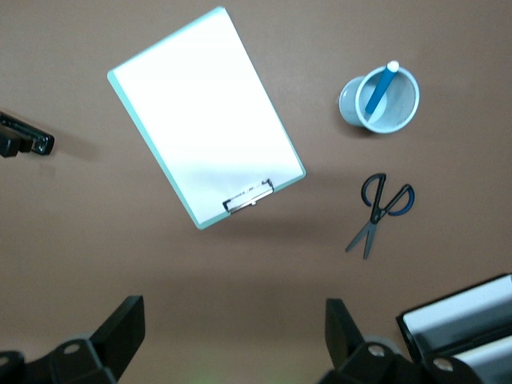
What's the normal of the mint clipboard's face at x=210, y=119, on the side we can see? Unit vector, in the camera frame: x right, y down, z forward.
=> x=-0.01, y=0.22, z=-0.98
